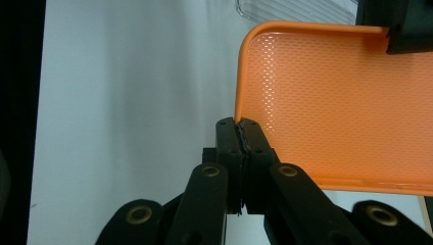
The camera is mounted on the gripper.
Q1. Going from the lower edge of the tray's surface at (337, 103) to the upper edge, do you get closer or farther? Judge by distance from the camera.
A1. closer

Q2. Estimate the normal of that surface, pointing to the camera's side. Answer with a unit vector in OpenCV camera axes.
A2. (-0.03, 0.29, -0.96)

